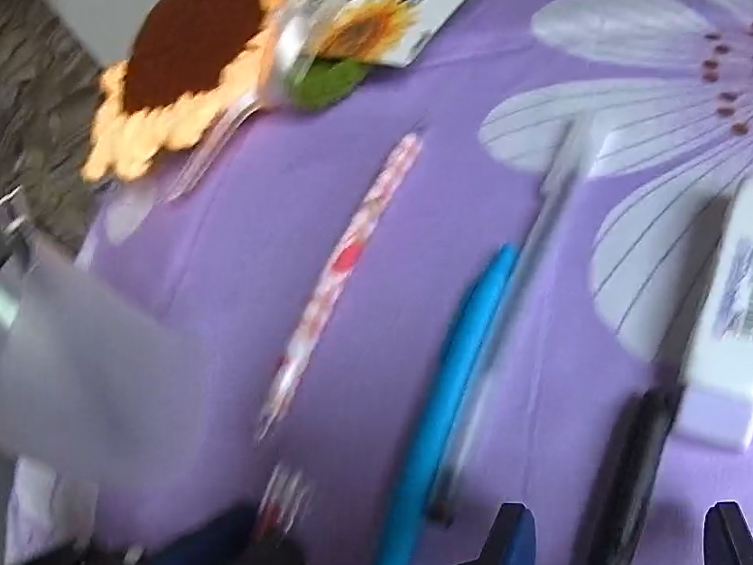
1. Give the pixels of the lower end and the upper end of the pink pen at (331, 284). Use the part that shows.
(261, 443) and (417, 132)
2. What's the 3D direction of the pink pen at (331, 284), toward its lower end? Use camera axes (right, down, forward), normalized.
[-0.43, 0.86, -0.28]
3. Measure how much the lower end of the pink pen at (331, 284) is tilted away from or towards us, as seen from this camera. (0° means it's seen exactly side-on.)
Towards by 15°.
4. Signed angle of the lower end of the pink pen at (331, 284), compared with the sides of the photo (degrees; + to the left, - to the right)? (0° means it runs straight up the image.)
27
